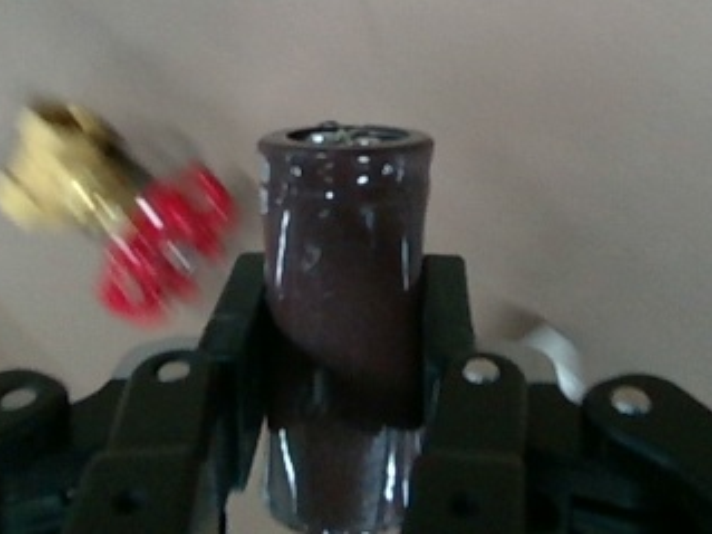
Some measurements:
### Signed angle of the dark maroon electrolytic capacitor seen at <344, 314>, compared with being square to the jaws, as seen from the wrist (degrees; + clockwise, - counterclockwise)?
0

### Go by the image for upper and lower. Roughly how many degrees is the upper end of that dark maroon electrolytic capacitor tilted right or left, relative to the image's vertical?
left by 1°

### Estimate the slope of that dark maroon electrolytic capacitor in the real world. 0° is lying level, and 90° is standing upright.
6°

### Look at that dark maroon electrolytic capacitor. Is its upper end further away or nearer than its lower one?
nearer

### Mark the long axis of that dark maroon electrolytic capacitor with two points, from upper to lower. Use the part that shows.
<341, 123> and <347, 533>

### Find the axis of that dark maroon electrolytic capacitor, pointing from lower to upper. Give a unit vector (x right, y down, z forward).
x=-0.02, y=-0.96, z=-0.28

